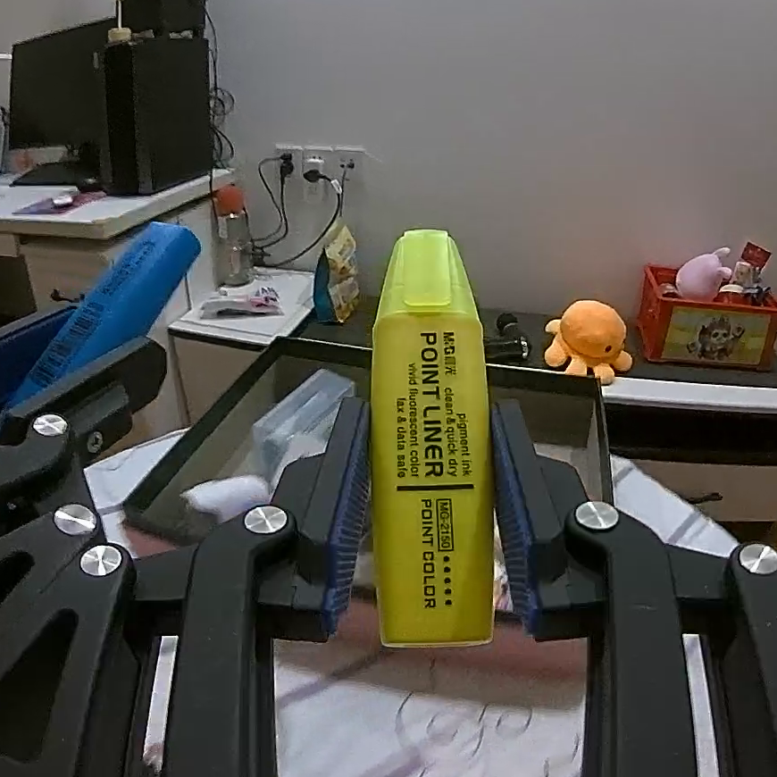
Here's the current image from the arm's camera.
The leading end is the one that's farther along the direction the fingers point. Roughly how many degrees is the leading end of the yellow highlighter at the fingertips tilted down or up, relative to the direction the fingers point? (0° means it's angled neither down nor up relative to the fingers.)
Up by 38 degrees
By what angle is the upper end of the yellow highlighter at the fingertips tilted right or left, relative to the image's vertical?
Left by 1 degree
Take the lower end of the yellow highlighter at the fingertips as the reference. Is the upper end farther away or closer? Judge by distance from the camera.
Farther away
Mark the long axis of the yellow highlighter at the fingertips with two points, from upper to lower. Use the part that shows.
[426, 230] and [436, 645]
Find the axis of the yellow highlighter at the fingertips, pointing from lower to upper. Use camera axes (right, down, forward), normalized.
(0.02, -0.90, 0.44)
